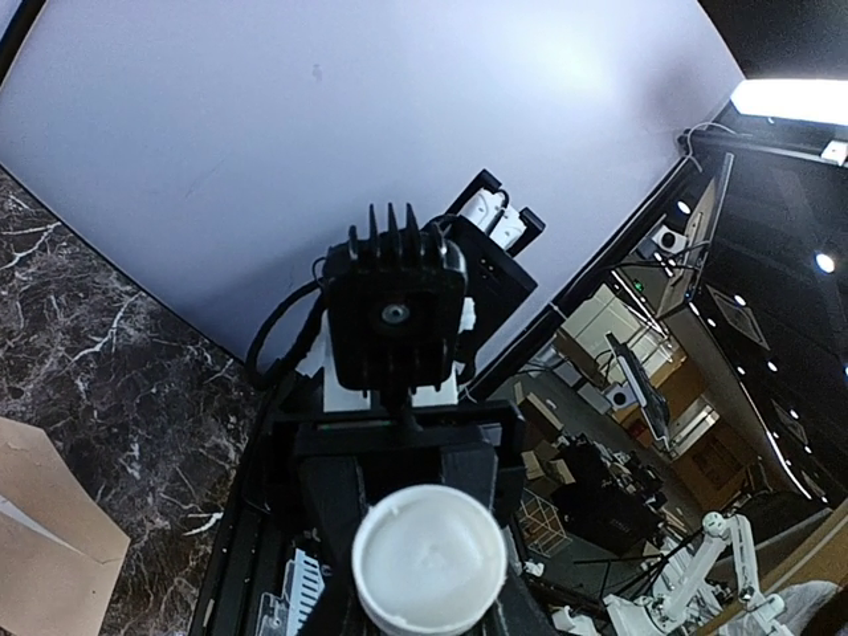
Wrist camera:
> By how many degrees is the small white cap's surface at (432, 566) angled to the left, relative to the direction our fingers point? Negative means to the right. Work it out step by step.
Normal (right, down, forward): x=-0.05, y=-0.19, z=-0.98
Fingers: x=-0.02, y=-0.40, z=0.92
Result: 4
